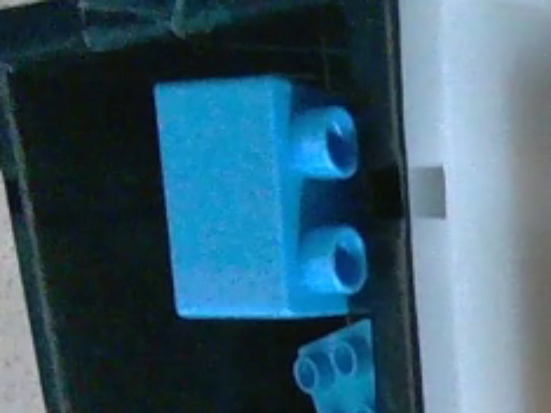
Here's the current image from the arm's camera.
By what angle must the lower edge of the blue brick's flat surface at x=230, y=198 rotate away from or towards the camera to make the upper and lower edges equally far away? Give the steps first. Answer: Normal (right, down, forward): x=-0.62, y=-0.07, z=-0.78
Result: Turn it away from the camera by 5 deg
